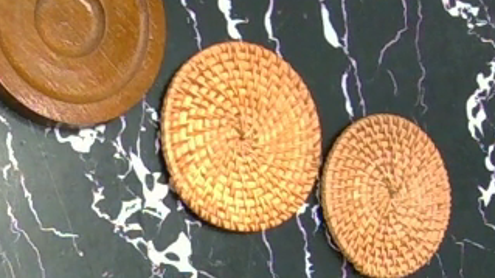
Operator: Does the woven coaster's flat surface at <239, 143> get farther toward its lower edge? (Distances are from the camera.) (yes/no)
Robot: no
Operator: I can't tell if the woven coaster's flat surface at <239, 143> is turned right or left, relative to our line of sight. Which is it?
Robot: right
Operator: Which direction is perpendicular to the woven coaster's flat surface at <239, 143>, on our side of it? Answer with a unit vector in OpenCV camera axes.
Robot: [0.64, -0.21, -0.74]
